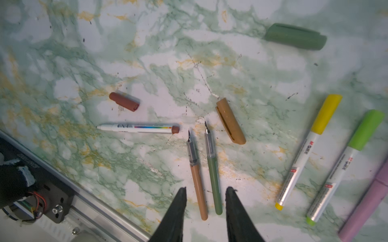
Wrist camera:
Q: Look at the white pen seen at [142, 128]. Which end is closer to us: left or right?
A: Right.
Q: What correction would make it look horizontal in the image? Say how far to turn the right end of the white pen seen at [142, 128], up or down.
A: Turn it up by 2°.
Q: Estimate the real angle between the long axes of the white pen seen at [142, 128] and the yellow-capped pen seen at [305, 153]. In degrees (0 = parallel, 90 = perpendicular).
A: 71°.
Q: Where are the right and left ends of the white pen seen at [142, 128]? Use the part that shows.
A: [179, 130] and [96, 127]
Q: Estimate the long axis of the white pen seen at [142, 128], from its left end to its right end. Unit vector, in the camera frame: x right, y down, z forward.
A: [0.96, 0.02, -0.27]
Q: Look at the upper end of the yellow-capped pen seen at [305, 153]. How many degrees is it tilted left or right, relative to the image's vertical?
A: Right by 27°.
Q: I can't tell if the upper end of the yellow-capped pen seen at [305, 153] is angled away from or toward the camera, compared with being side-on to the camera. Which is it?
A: Toward.
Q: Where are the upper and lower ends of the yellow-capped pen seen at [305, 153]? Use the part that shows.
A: [335, 93] and [276, 208]
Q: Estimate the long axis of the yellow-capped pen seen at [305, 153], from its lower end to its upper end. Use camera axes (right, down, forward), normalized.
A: [0.29, -0.92, -0.27]
